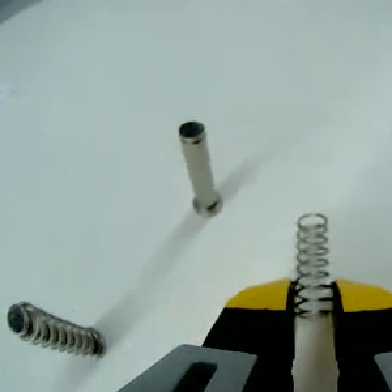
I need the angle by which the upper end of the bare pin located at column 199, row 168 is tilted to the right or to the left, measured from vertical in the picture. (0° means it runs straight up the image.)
Left by 12 degrees
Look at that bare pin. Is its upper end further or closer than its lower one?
Closer
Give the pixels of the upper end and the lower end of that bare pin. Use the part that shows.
column 190, row 121 and column 210, row 215
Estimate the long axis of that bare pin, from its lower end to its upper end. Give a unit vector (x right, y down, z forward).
[-0.16, -0.54, -0.83]
